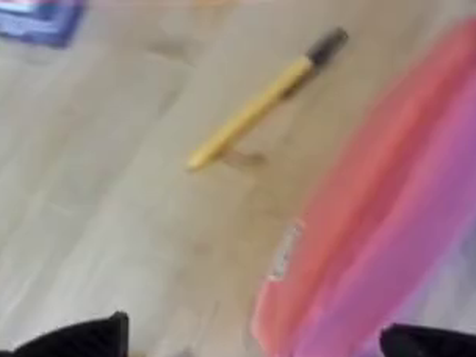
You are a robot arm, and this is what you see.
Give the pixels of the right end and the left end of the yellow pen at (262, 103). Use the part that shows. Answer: (345, 32) and (189, 167)
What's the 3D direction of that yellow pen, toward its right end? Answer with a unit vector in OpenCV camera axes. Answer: x=0.74, y=-0.63, z=0.23
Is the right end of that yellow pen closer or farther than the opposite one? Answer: Farther.
